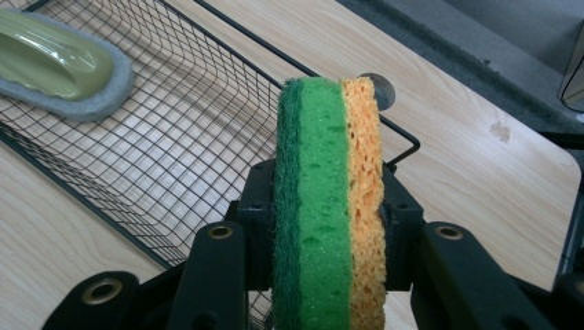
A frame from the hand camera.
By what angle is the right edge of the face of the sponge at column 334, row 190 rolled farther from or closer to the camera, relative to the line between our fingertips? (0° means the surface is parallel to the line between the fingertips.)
Farther by 5 deg
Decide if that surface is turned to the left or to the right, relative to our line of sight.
Right
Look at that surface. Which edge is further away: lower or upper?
Upper
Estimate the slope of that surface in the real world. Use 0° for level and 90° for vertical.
5 deg
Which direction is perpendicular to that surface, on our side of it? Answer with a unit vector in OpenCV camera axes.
(0.10, -0.28, -0.96)
